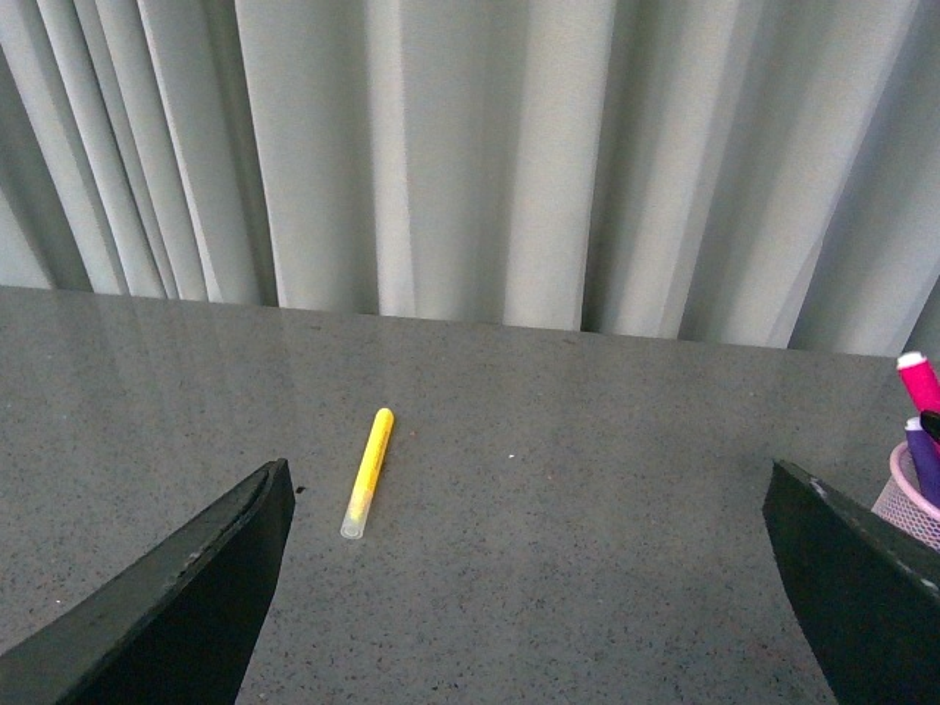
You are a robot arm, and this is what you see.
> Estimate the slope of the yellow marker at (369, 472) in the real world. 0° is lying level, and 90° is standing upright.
3 deg
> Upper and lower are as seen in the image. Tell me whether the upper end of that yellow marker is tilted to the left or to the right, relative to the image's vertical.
right
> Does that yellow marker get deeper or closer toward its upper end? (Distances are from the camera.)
deeper
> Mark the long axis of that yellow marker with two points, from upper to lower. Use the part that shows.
(387, 408) and (349, 538)
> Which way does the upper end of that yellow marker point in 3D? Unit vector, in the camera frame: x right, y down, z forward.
x=0.07, y=-0.55, z=0.83
